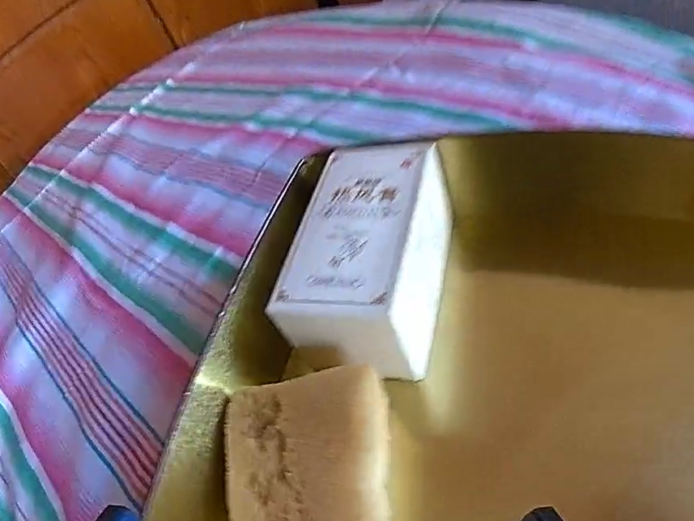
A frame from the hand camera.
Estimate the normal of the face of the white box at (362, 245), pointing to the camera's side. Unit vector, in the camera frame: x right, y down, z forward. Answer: [-0.29, -0.64, -0.71]
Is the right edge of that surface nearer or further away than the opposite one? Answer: nearer
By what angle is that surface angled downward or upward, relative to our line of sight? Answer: up by 43 degrees
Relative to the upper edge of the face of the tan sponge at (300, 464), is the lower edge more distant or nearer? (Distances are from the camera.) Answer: nearer
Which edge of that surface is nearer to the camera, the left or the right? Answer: right
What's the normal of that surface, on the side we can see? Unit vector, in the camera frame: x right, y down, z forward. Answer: [-0.36, -0.52, -0.78]
